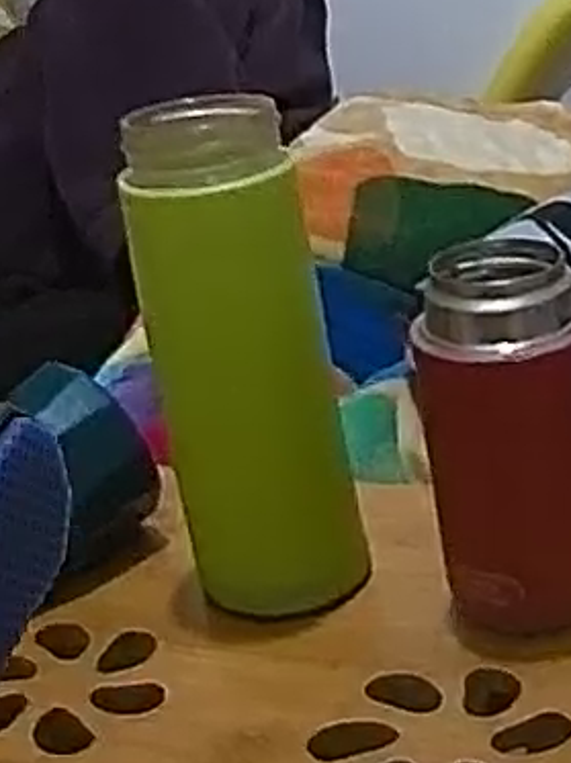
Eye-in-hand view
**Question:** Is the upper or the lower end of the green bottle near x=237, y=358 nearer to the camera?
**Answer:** upper

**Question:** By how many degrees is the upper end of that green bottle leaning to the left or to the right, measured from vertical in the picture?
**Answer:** left by 11°

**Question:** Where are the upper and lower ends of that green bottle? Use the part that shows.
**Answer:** x=192, y=98 and x=294, y=615

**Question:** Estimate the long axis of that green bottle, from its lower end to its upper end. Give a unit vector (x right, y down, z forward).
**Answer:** x=-0.16, y=-0.90, z=-0.39

